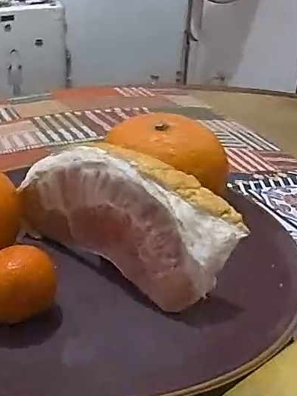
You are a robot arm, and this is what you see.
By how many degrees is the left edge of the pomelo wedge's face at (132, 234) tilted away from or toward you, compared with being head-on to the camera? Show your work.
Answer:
Normal (right, down, forward): [-0.62, 0.14, -0.77]
Result: 41° away
